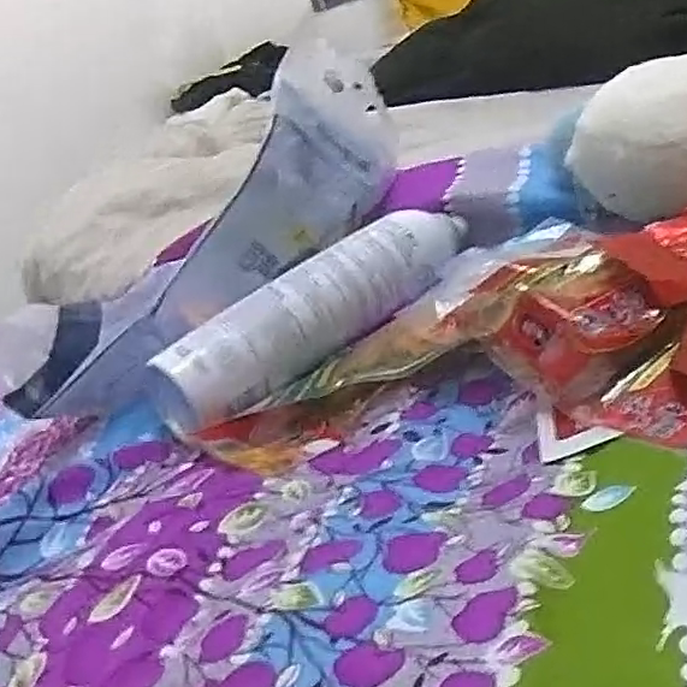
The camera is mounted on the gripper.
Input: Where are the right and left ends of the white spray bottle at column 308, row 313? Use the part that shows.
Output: column 465, row 223 and column 158, row 413
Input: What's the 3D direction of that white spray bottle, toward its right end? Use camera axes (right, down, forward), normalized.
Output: [0.73, -0.46, 0.51]
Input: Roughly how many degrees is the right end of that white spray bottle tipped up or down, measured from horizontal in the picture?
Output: 32° up
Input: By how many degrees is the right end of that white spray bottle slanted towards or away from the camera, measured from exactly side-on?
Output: 31° away
